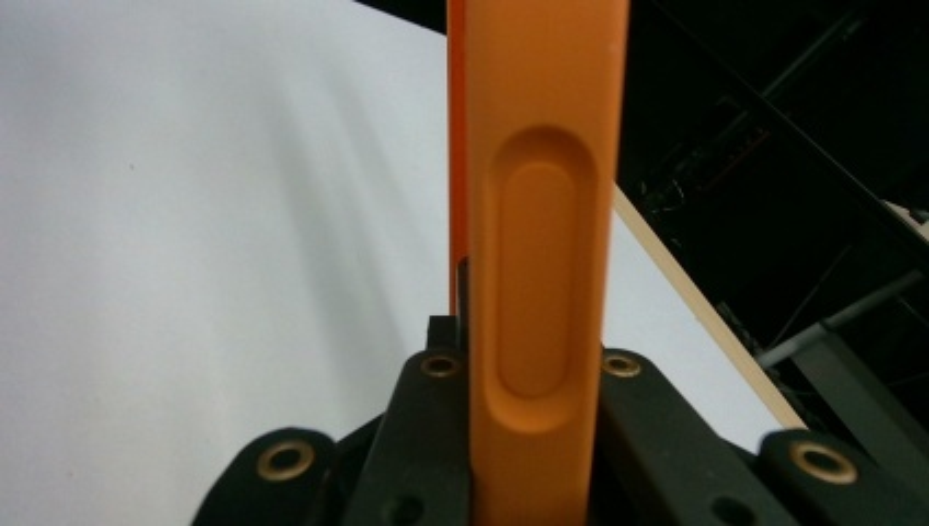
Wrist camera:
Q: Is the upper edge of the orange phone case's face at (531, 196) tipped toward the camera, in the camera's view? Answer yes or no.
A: yes
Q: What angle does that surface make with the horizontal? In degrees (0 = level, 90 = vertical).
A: 69 degrees
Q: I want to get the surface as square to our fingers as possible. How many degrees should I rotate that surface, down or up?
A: turn it 3 degrees up
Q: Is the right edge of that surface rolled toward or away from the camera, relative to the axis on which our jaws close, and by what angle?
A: 1 degree away
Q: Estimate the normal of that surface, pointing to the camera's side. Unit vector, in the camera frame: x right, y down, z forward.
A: (0.03, 0.36, -0.93)
